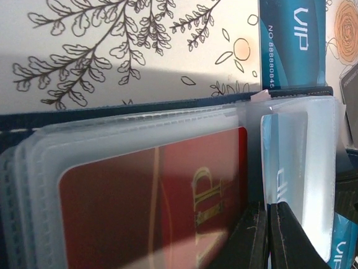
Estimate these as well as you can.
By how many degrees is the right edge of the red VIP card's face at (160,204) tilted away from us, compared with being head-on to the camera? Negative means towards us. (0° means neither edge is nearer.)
32
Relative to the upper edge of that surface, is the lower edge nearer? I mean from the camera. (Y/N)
N
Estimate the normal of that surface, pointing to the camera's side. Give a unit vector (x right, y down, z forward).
[0.54, 0.10, -0.84]
